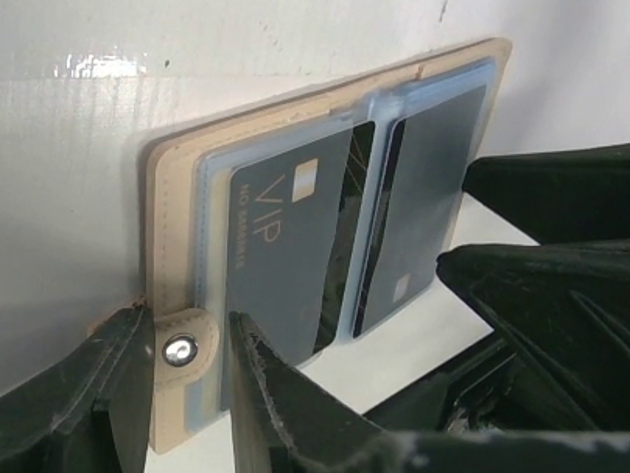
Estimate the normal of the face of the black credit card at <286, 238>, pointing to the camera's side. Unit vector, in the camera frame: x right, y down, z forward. x=0.73, y=0.44, z=-0.53
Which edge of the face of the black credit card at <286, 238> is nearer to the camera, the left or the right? the left edge
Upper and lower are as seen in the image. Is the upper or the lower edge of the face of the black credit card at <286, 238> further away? the lower edge
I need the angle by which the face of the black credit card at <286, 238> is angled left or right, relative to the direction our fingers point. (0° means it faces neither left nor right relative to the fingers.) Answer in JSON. {"direction": "right", "degrees": 41}
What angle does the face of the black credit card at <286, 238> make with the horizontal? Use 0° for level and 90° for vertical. 1 degree
